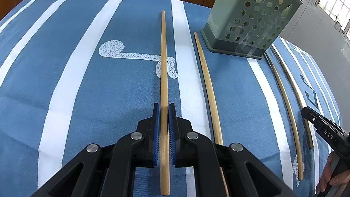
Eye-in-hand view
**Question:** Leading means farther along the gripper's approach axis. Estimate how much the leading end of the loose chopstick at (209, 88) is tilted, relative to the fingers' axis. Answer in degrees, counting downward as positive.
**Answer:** -35

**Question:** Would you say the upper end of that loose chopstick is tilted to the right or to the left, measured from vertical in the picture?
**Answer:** Left

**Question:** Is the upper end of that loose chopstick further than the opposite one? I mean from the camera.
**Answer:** Yes

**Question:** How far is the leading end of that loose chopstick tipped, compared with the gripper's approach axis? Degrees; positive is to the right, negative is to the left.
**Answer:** 0

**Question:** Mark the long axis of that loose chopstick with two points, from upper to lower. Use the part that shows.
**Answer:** (195, 32) and (219, 145)

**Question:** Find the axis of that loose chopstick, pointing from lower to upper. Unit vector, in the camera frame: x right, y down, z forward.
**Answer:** [-0.05, -0.88, 0.48]

